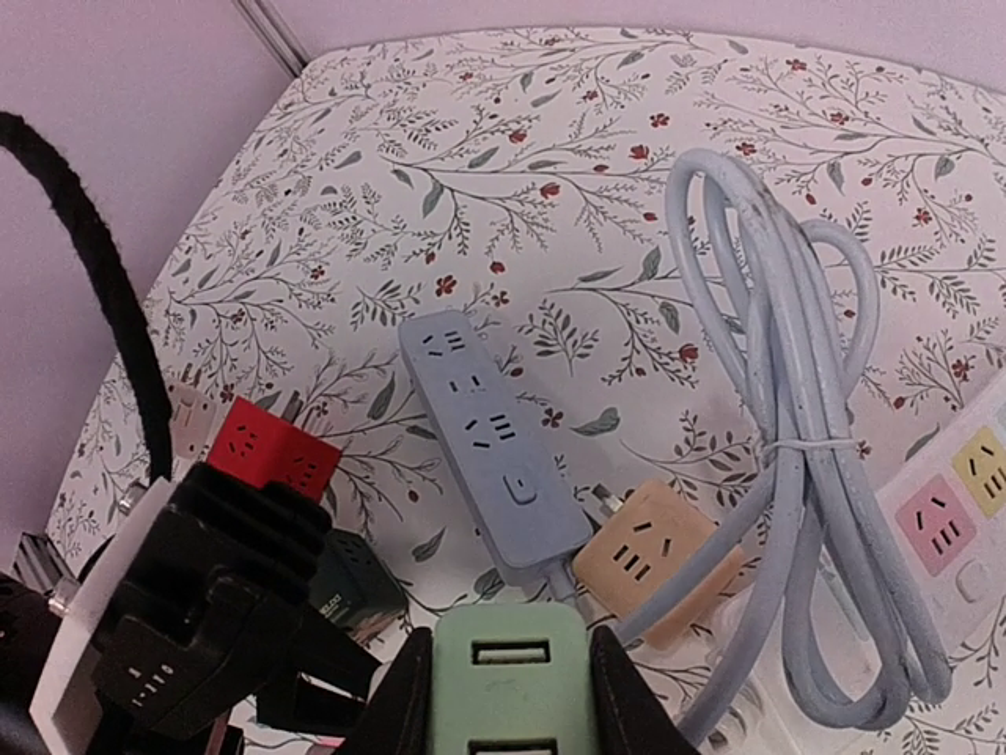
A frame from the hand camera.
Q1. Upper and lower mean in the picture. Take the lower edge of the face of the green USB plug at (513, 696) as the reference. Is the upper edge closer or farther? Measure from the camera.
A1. Farther.

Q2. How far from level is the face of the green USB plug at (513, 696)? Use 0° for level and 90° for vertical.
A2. 33 degrees.

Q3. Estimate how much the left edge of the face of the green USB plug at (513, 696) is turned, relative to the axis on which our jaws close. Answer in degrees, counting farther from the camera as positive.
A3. 0

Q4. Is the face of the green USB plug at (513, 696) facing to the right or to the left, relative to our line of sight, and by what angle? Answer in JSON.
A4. {"direction": "left", "degrees": 1}

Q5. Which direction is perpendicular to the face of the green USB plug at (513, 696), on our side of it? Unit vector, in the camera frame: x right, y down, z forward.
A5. [-0.02, -0.79, -0.61]

